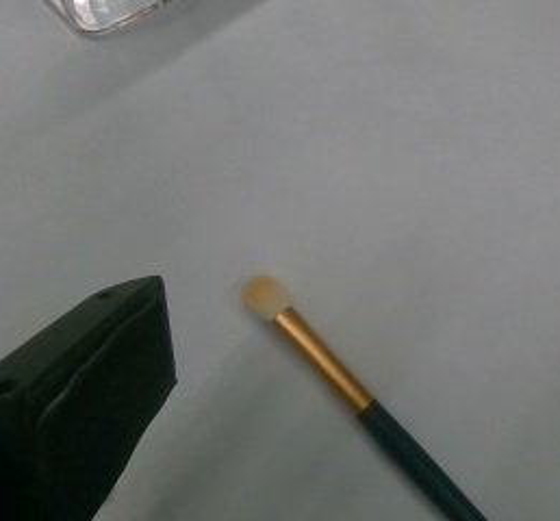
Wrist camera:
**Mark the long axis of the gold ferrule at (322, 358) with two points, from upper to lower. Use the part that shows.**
(280, 312) and (366, 406)

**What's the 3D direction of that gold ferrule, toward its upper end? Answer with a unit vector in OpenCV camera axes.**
x=-0.66, y=-0.73, z=0.16

